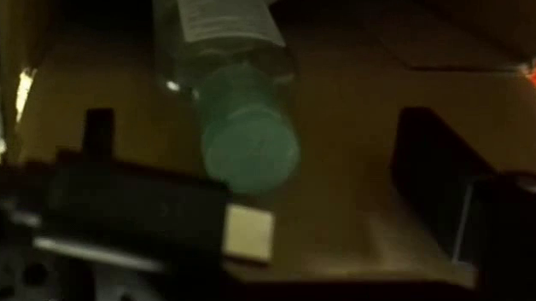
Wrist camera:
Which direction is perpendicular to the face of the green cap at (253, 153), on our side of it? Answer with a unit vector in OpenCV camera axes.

x=0.14, y=0.31, z=-0.94

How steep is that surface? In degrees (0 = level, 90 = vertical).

6 deg

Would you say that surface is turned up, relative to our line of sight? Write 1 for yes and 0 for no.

0

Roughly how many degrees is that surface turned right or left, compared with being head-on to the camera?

right by 7 deg

